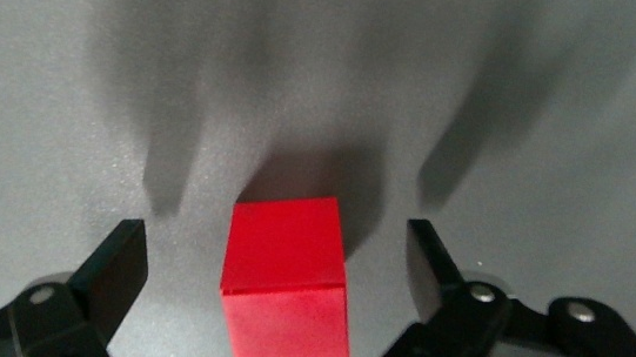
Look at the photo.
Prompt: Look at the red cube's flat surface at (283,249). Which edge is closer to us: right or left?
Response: The right edge.

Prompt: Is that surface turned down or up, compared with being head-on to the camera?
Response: Up.

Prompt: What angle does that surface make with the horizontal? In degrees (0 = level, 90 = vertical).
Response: 88°.

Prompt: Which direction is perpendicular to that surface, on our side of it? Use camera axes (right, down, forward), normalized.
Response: (-0.08, -0.81, -0.58)

